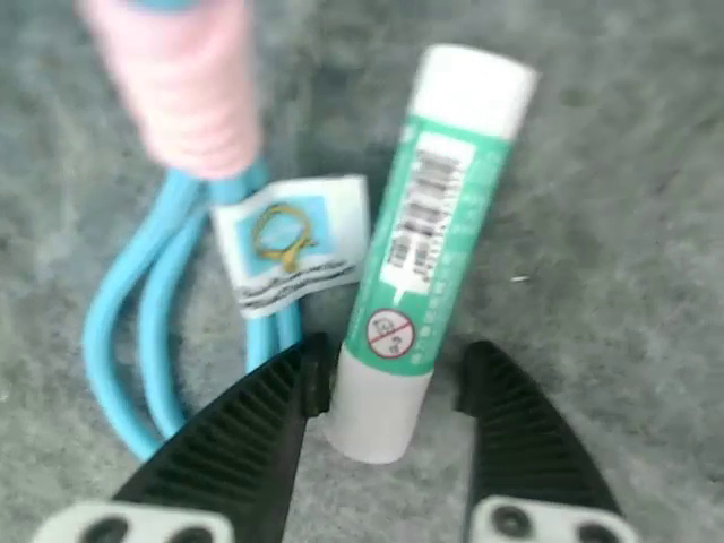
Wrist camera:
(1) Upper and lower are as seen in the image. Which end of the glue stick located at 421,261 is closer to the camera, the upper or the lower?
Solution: The upper end.
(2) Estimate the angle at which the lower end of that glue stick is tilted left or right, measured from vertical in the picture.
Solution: 17 deg left.
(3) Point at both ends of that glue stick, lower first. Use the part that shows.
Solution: 358,461 and 487,51
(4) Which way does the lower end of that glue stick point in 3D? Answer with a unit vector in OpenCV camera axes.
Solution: [-0.25, 0.90, 0.35]
